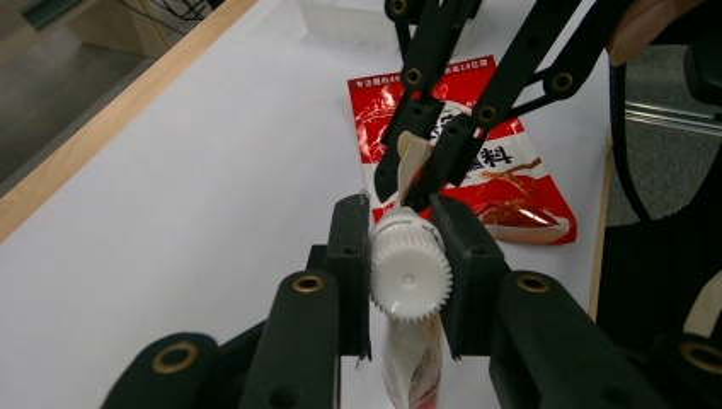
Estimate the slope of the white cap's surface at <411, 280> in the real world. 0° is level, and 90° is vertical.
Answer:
45°
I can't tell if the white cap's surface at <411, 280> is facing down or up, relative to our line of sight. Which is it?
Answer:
down
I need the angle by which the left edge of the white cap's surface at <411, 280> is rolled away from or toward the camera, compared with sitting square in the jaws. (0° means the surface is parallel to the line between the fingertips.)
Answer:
away from the camera by 4°
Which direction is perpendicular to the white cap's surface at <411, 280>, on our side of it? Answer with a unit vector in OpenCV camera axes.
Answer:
[-0.07, 0.19, -0.98]
